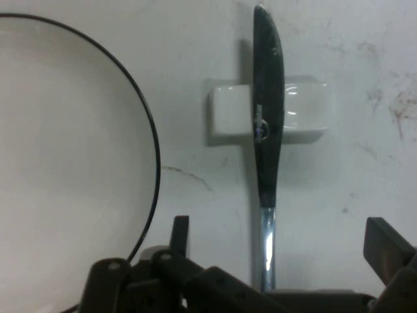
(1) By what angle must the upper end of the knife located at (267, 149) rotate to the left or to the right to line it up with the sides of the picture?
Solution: 0°.
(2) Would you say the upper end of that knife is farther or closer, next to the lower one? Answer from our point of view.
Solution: Closer.
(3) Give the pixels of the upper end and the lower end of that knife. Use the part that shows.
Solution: (267, 4) and (268, 292)
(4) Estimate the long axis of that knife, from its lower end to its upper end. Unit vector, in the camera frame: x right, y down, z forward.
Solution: [-0.03, -0.99, -0.14]
